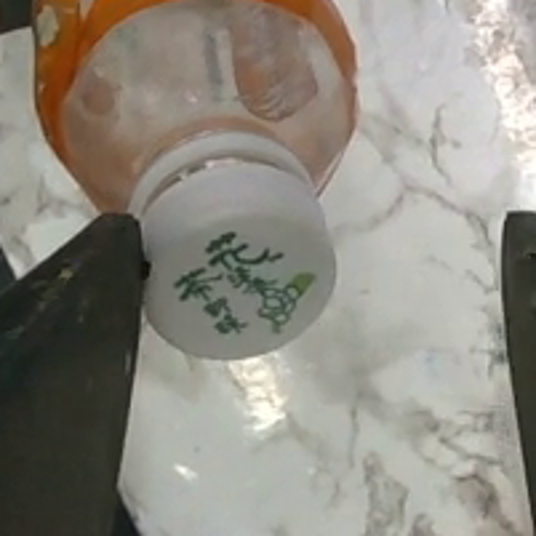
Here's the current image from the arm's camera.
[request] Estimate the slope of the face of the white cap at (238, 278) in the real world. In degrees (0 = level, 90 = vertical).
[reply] 21 deg.
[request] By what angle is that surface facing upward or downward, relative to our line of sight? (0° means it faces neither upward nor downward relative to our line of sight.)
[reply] Down by 38 deg.
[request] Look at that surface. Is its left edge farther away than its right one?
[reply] No.
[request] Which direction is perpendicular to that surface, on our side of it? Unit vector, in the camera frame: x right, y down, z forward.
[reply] x=0.23, y=0.59, z=-0.77
